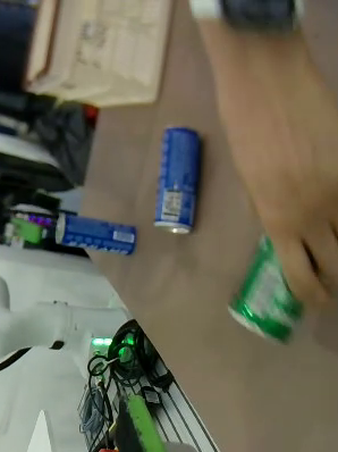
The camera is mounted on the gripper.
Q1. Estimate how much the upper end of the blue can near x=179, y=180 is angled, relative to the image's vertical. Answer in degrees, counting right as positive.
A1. 4

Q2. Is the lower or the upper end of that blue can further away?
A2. the upper end

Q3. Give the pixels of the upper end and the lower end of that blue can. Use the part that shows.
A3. x=182, y=127 and x=174, y=232

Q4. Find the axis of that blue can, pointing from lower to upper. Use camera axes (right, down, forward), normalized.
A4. x=0.12, y=-0.98, z=0.15

